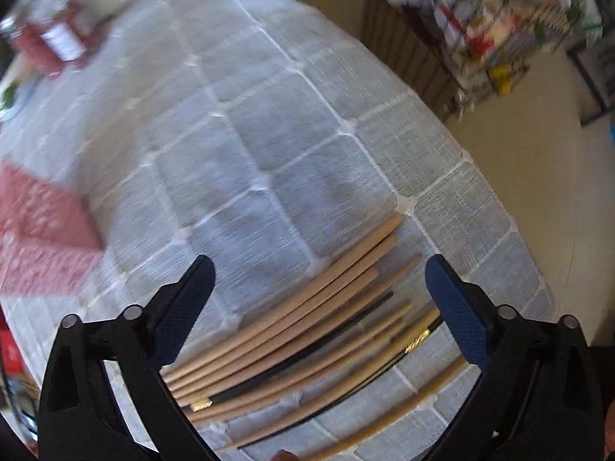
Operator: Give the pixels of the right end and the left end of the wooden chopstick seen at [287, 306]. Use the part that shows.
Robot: [402, 215] and [165, 380]
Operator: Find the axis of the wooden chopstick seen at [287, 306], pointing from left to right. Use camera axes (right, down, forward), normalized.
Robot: [0.79, -0.61, 0.02]
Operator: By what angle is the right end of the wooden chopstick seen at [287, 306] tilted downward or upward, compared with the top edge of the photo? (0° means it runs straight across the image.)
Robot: 35 deg up
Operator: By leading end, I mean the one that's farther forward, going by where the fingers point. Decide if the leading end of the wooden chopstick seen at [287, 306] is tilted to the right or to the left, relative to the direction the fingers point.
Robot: right
